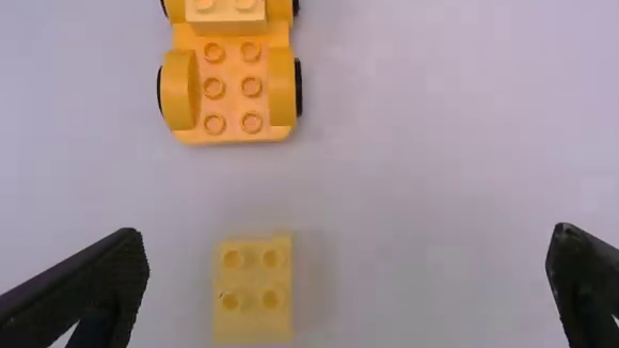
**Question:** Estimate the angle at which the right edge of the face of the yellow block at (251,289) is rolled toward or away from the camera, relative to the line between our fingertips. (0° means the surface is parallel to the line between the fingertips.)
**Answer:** 7 degrees away.

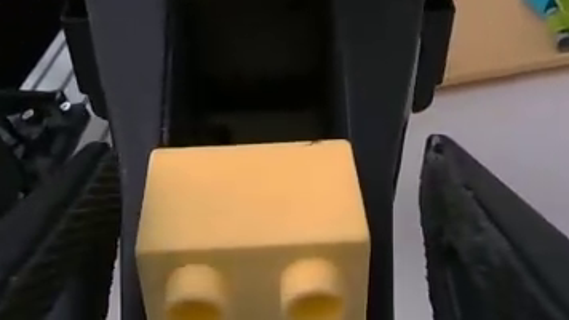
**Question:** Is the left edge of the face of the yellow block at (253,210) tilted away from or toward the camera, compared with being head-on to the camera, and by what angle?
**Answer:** 4 degrees away.

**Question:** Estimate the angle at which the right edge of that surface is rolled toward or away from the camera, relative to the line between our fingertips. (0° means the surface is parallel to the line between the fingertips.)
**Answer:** 2 degrees toward.

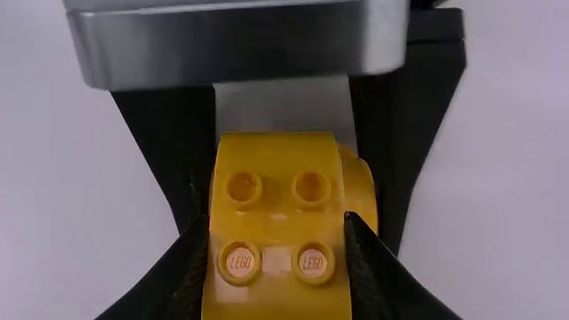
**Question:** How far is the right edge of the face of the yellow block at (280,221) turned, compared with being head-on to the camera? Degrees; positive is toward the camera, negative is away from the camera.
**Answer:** 0

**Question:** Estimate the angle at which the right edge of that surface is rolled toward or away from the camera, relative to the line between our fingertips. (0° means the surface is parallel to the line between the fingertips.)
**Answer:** 0 degrees.

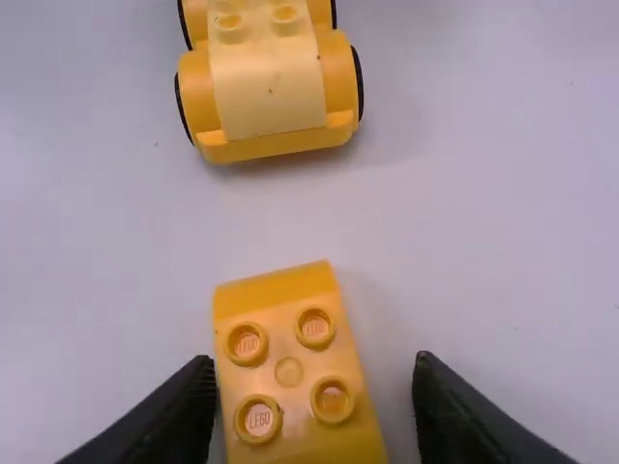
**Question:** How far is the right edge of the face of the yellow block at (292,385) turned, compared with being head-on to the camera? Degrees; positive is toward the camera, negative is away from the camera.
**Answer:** 7

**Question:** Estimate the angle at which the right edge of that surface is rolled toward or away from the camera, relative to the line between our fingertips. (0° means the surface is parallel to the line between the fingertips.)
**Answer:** 3 degrees toward.

